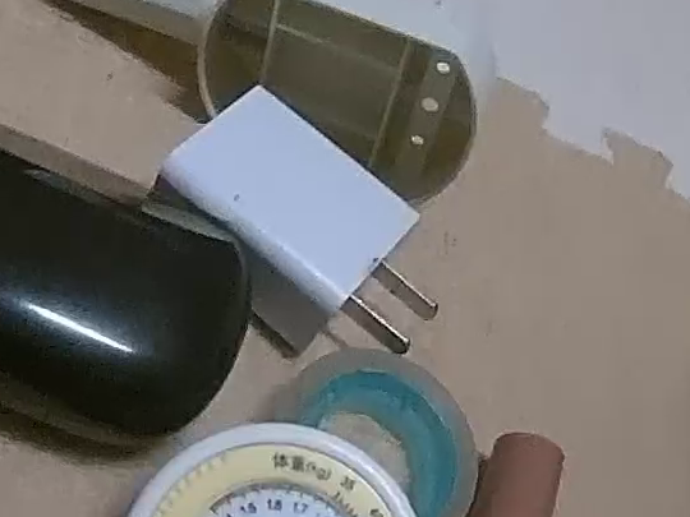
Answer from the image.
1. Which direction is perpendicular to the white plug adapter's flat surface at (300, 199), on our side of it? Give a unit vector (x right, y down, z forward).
[0.37, -0.50, -0.79]
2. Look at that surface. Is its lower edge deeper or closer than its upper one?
Closer.
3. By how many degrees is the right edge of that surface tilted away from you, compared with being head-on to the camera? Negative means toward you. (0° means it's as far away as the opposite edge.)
23
